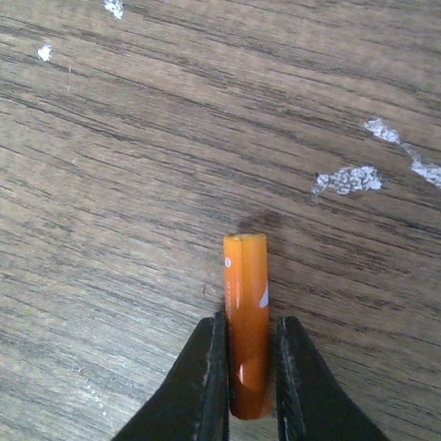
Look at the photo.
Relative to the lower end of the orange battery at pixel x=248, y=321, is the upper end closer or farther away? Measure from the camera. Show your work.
Ends: upper x=245, y=234; lower x=251, y=418
Axis, lower to upper (right, down, forward): x=-0.04, y=-1.00, z=-0.08
Result: closer
